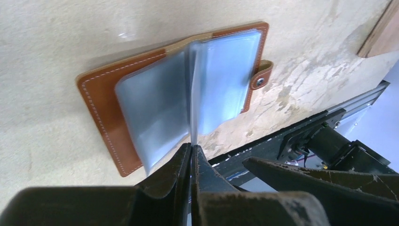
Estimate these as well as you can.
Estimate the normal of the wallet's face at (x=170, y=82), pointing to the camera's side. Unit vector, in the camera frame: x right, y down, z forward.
[0.51, 0.55, -0.67]

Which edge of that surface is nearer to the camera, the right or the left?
The left edge

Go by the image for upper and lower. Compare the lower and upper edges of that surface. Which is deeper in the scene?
The lower edge

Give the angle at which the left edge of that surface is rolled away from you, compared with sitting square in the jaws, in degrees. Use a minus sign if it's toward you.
-31

